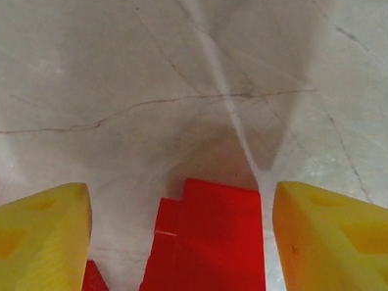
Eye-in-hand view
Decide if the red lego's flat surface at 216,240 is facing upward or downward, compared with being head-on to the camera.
Up
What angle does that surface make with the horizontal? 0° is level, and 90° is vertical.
88°
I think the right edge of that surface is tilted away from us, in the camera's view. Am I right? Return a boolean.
True
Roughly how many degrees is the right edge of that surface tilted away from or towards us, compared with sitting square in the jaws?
8° away
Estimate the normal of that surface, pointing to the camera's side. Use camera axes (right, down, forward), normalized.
[0.15, -0.74, -0.66]
